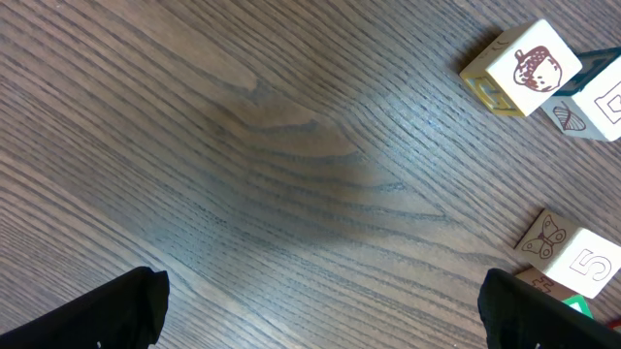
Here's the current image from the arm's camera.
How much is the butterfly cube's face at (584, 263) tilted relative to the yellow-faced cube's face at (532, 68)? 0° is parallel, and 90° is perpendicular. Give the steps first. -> Normal (right, down, forward): [-0.04, 0.19, -0.98]
Other normal: [-0.07, 0.21, -0.98]
Result: 2°.
